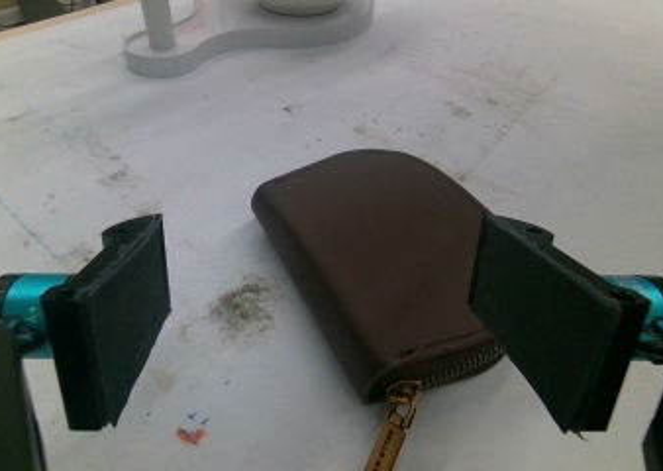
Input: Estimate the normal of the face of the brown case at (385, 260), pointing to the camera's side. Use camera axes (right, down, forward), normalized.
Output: (0.10, -0.68, -0.73)
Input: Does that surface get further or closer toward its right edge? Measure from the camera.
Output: Further
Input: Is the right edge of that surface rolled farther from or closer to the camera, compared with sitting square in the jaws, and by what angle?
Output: Farther by 1°
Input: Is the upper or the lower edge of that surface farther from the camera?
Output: Upper
